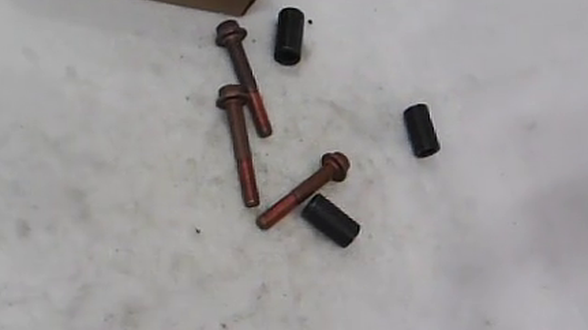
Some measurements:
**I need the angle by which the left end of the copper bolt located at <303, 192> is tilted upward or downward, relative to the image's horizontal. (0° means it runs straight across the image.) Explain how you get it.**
Ends: left <259, 227>; right <347, 157>
Result: Down by 38 degrees.

